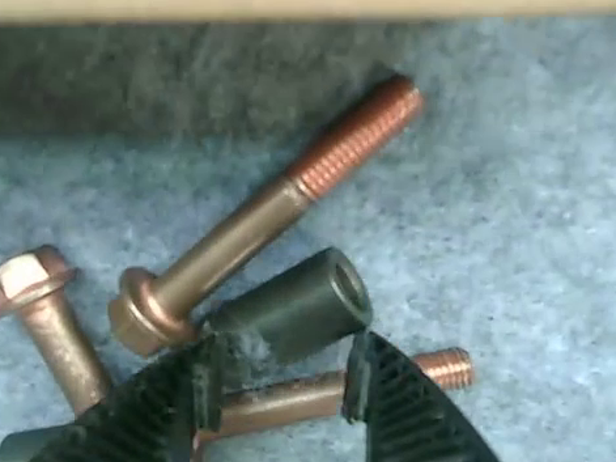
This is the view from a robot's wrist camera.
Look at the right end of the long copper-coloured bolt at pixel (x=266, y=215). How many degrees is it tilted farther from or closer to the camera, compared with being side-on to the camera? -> closer by 12°
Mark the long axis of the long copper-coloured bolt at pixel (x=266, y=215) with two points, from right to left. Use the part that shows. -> (x=415, y=87) and (x=120, y=341)
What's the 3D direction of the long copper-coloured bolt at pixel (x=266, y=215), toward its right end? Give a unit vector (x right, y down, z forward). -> (0.76, -0.63, -0.15)
